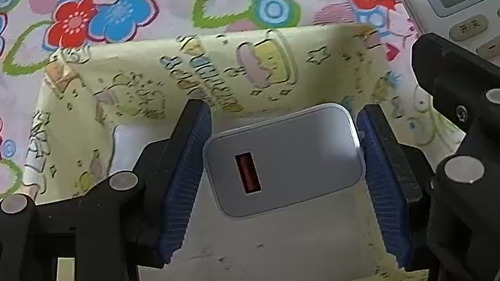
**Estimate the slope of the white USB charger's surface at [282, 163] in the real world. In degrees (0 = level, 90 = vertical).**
26 degrees

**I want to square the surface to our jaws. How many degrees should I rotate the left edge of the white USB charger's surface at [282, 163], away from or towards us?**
turn it 4 degrees towards us

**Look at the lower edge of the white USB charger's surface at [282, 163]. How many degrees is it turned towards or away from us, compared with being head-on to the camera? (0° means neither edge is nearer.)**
7 degrees away from us

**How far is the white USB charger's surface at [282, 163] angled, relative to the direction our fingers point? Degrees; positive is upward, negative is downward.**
31

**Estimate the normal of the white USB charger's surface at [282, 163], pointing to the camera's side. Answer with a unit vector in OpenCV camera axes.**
(-0.13, 0.07, -0.99)

